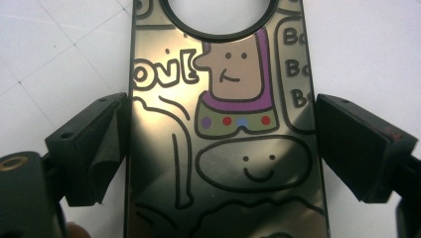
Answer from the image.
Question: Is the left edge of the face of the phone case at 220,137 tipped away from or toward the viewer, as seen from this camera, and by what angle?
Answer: Toward the viewer by 3°.

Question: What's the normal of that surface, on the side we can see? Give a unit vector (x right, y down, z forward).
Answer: [0.01, -0.18, -0.98]

